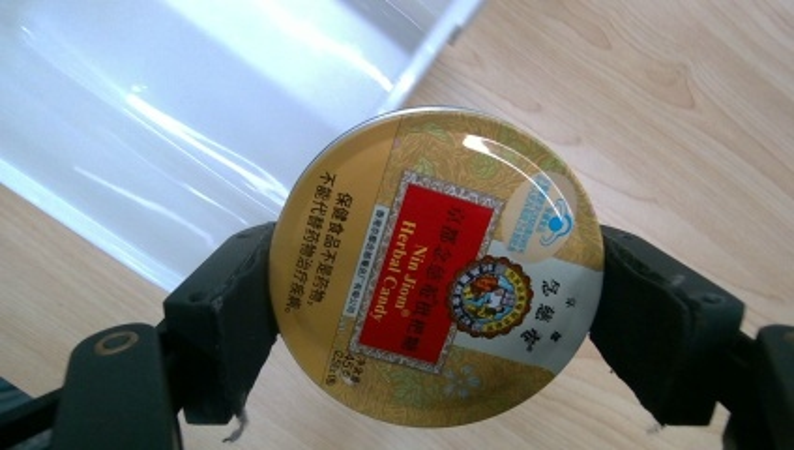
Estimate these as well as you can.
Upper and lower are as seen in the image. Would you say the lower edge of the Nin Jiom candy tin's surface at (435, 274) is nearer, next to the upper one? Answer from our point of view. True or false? false
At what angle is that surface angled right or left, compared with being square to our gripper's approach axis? 0°
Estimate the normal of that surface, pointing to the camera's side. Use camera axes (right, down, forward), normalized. [0.00, 0.20, -0.98]
